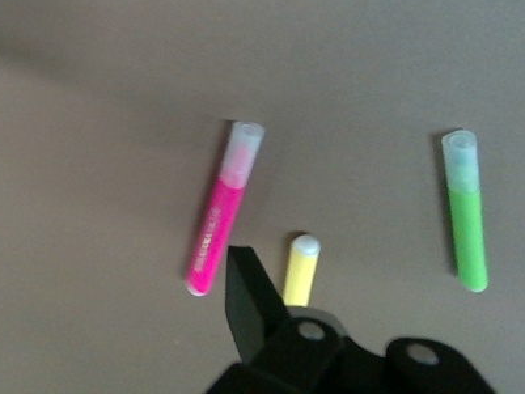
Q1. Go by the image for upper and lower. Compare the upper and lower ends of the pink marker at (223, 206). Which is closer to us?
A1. Upper

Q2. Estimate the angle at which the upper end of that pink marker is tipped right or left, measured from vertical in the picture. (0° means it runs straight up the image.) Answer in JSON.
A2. {"direction": "right", "degrees": 18}

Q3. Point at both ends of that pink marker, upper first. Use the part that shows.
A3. (251, 122) and (194, 294)

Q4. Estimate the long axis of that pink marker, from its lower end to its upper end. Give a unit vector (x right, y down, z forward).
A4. (0.29, -0.74, -0.61)

